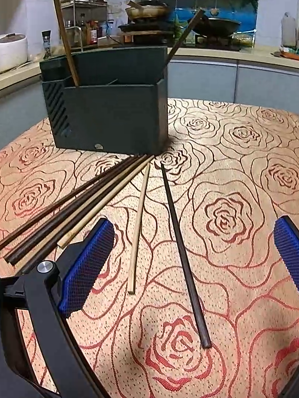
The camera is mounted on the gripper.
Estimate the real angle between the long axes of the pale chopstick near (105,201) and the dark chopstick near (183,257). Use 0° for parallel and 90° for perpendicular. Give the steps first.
Ends: right (152,156); left (60,246)
Axis, left to right (right, down, forward): x=0.51, y=-0.60, z=0.61
Other ends: upper (162,163); lower (208,348)
Other axis, lower to upper: x=-0.07, y=-0.64, z=0.76
Result: 35 degrees
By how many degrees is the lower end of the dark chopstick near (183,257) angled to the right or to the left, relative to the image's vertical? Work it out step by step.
Ends: lower (208,348); upper (162,163)
Result: 14 degrees right
